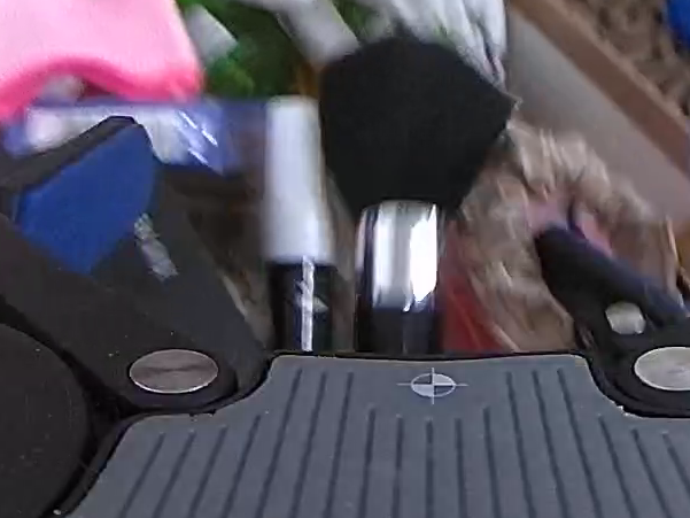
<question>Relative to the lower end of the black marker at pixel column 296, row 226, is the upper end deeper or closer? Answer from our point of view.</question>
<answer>deeper</answer>
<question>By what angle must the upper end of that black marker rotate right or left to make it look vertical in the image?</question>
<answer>turn it right by 3 deg</answer>
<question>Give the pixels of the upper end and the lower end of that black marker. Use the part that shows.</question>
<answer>column 291, row 97 and column 303, row 353</answer>
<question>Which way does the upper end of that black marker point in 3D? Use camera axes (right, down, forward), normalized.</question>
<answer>[-0.06, -0.95, 0.30]</answer>
